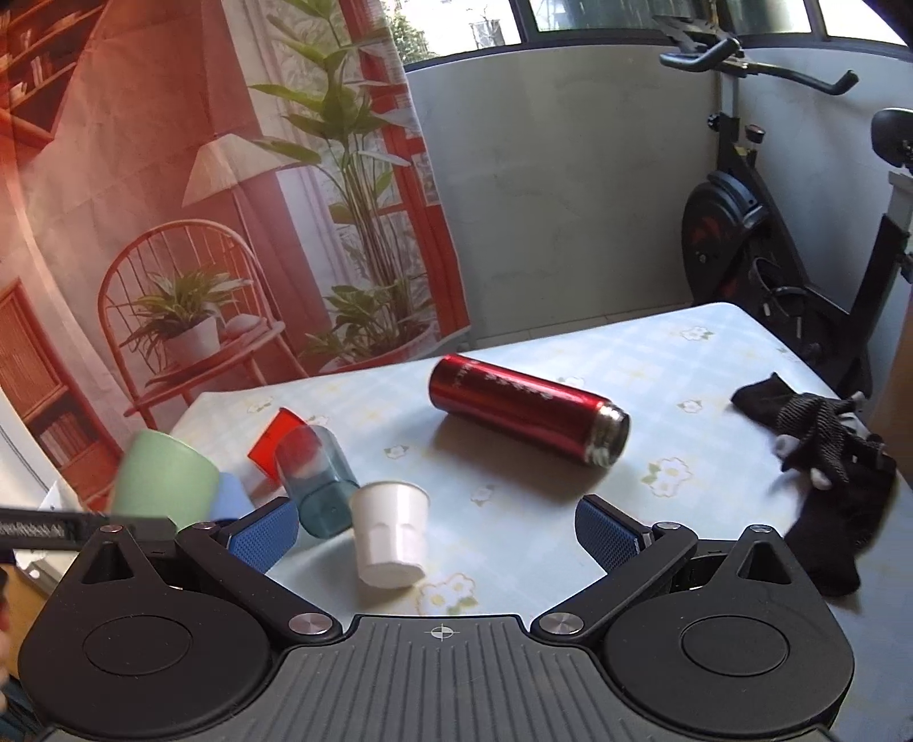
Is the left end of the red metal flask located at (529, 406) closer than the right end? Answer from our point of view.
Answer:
No.
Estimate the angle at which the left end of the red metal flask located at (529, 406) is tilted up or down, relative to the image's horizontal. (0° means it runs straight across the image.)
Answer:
19° up.
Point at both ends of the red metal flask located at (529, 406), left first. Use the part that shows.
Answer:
(432, 372) and (626, 441)
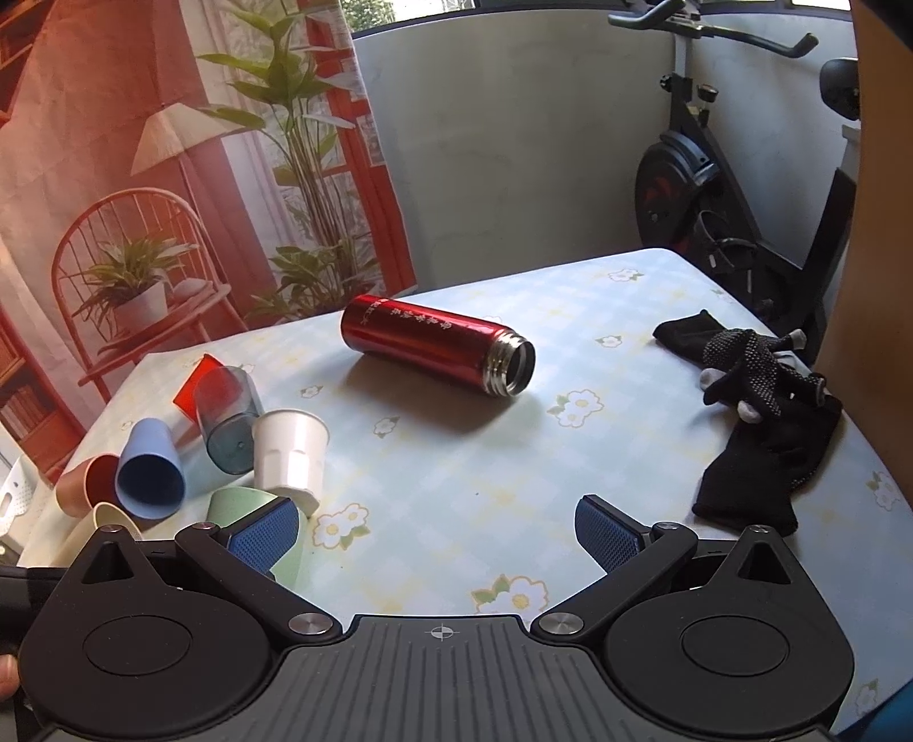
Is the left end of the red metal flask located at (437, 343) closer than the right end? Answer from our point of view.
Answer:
No.
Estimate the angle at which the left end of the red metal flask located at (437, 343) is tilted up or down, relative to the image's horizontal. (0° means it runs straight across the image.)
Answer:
18° up.
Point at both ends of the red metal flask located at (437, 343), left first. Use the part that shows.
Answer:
(343, 313) and (531, 374)
